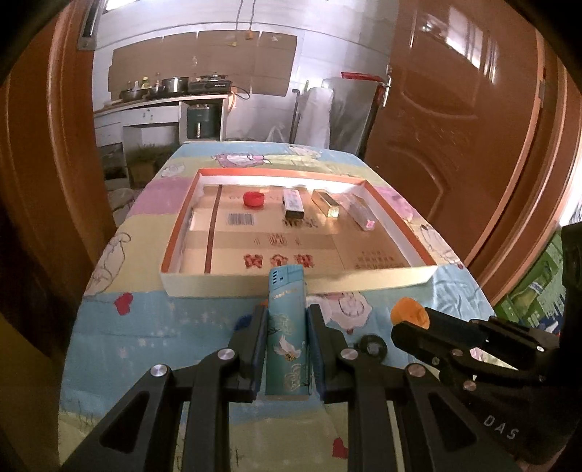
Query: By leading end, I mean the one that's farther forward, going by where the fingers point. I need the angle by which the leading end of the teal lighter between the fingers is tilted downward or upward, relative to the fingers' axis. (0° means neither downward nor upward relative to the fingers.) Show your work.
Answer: Ends: upper x=286, y=265; lower x=287, y=395
Axis, lower to upper (right, down, forward): (-0.02, -0.76, 0.65)
Fingers: (-0.02, -0.19, 0.98)
Result: 39° upward
